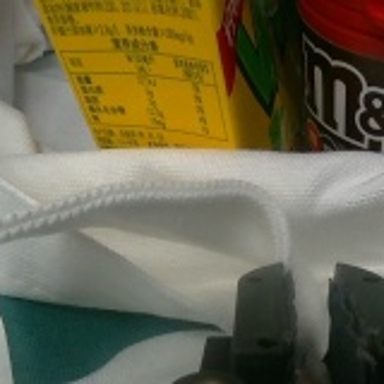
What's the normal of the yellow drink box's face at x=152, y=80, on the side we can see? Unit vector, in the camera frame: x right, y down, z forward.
x=-0.39, y=0.65, z=-0.65
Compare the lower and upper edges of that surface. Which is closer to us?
The upper edge.
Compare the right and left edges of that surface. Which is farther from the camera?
The left edge.
